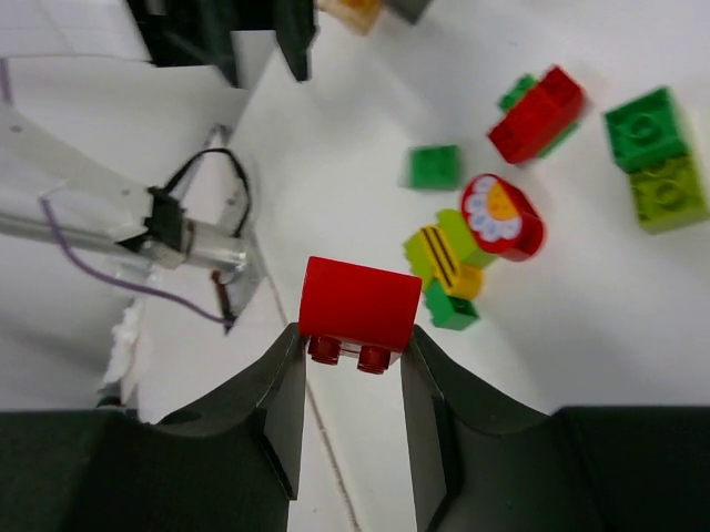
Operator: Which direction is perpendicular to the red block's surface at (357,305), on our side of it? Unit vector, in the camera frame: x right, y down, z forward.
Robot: (-0.08, 0.07, -0.99)
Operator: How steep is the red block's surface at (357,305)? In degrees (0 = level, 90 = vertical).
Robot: 48°.
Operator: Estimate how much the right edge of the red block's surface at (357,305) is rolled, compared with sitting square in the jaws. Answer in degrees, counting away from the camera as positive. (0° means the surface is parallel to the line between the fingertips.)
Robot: -4
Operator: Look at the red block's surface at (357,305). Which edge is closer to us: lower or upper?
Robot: The upper edge.
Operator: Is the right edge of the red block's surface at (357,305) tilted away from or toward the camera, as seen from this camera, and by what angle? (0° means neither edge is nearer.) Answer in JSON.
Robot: {"direction": "toward", "degrees": 4}
